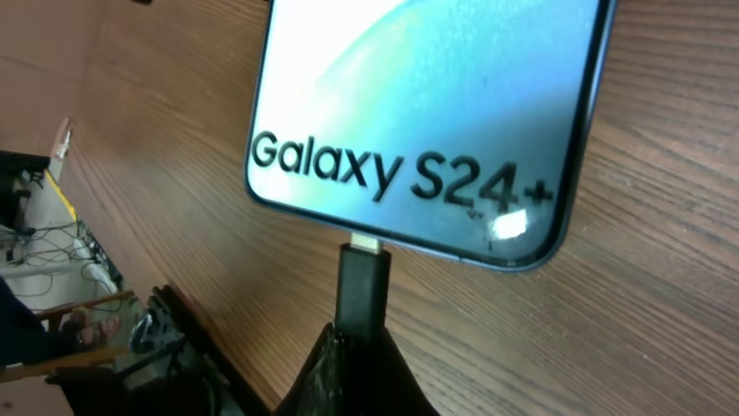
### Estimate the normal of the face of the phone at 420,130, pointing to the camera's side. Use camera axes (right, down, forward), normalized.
[-0.40, -0.02, -0.92]

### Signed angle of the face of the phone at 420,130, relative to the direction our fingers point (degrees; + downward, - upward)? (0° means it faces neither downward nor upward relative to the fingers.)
-26

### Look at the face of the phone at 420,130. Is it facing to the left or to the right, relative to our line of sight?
left

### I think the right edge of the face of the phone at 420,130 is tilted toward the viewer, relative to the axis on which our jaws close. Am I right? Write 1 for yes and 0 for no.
1

